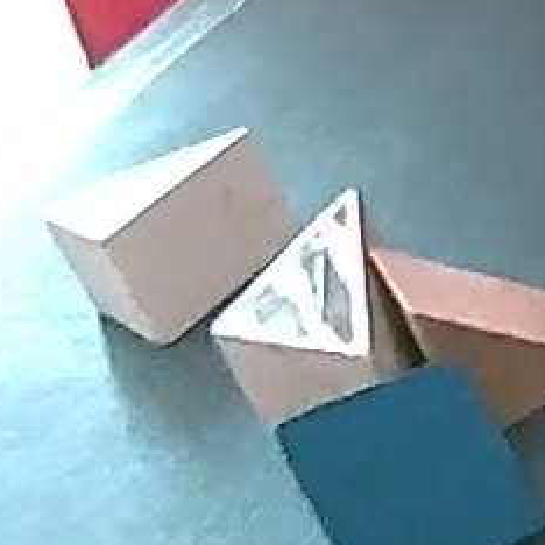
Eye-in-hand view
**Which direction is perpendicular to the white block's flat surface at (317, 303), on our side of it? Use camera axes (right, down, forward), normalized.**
[-0.47, -0.77, -0.43]

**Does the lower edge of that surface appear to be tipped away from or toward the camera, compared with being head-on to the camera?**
toward

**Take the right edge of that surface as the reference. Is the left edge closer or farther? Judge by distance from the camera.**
farther

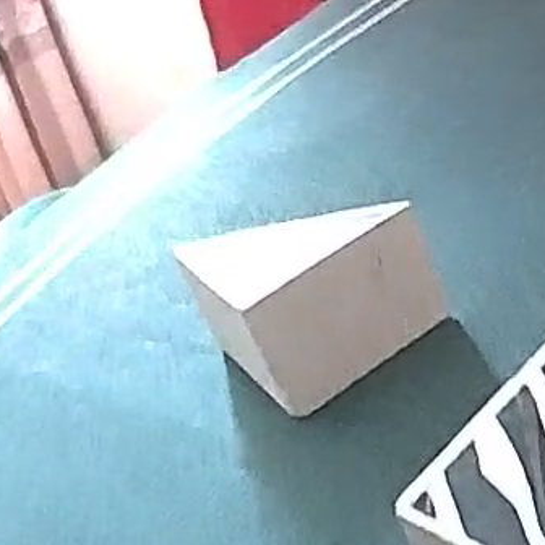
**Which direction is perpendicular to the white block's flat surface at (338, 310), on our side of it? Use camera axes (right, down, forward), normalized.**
[0.38, 0.31, -0.87]

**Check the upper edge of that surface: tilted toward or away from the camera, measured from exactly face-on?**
toward

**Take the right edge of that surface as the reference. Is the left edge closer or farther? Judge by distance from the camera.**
closer

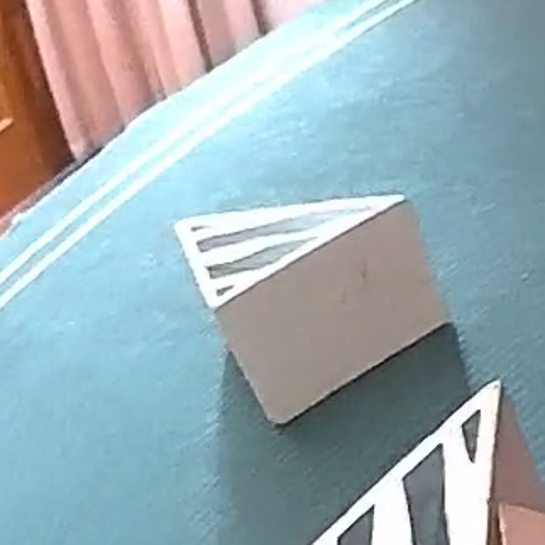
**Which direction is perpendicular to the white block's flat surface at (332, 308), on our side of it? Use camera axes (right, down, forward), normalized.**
[0.22, 0.41, -0.88]

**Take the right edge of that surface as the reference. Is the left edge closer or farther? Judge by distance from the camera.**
closer

